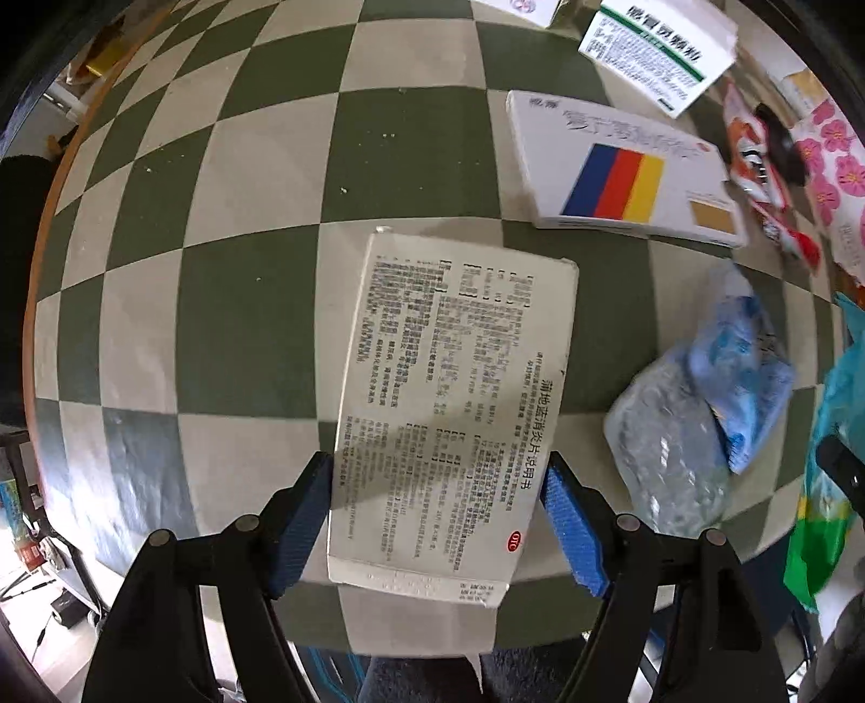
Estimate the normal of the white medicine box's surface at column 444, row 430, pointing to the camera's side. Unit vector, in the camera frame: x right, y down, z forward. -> [-0.05, -0.04, -1.00]
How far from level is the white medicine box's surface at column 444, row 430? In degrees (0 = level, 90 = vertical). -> 4 deg
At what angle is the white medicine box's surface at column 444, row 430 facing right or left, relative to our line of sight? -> 1 deg left
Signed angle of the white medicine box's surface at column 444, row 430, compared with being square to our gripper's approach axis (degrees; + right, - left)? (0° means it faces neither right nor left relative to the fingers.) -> -3
